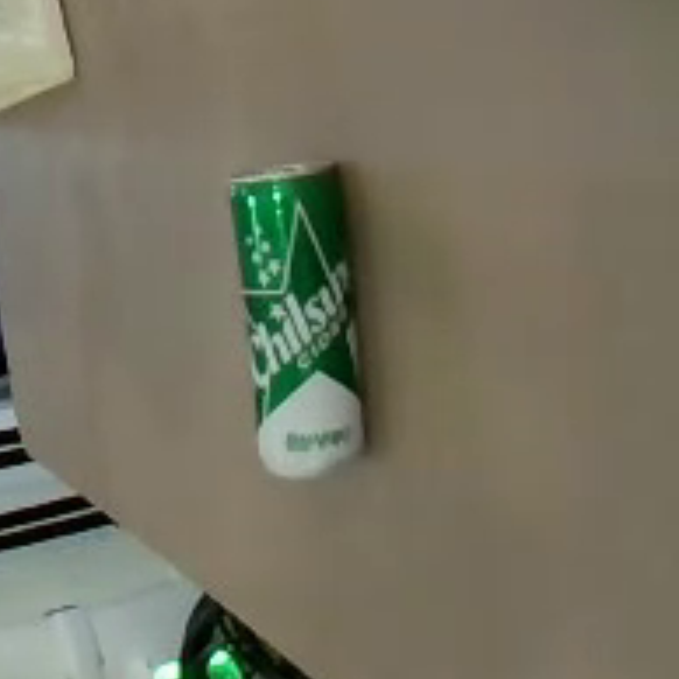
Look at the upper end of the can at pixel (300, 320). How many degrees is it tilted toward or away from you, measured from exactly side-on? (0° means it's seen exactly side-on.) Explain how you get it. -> Ends: upper (281, 166); lower (312, 476)
Axis, lower to upper (right, down, forward): x=-0.09, y=-0.98, z=-0.15
Result: 8 degrees toward.
